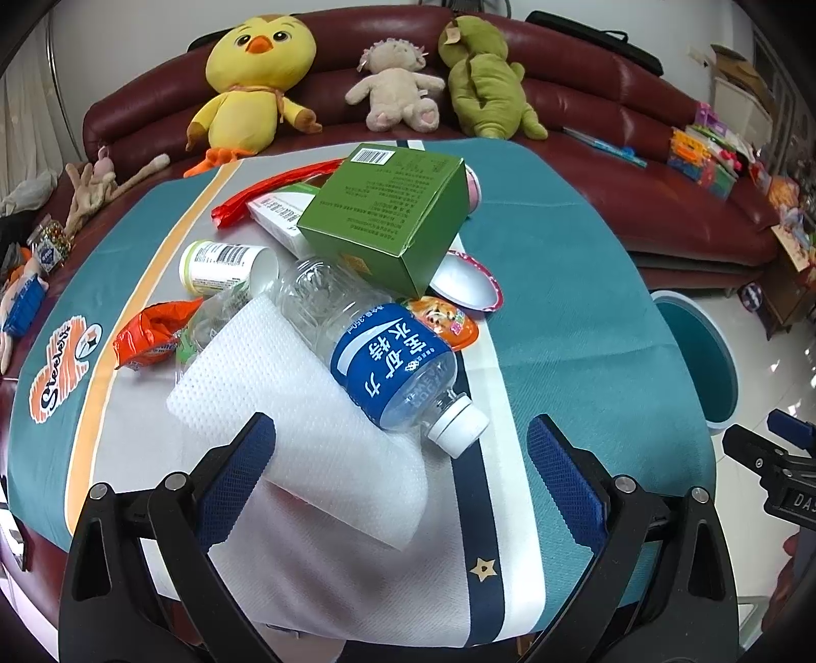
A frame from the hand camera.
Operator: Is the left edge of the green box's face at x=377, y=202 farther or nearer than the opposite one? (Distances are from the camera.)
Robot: farther
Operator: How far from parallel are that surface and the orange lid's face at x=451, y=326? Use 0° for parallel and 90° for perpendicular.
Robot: 36°
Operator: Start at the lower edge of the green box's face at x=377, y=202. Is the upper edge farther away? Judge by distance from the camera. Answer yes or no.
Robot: yes
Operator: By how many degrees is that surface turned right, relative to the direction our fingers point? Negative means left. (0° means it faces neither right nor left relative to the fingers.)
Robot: -18
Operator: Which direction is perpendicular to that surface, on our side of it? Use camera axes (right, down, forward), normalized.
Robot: x=-0.23, y=-0.28, z=-0.93
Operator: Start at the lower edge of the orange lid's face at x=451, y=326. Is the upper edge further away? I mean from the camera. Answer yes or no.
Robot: yes
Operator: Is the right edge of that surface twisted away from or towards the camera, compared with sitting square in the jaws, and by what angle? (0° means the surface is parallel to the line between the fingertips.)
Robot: away from the camera by 17°
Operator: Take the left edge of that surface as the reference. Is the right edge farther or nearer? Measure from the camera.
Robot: farther
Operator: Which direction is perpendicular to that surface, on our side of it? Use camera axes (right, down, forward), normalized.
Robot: x=0.33, y=-0.51, z=-0.80
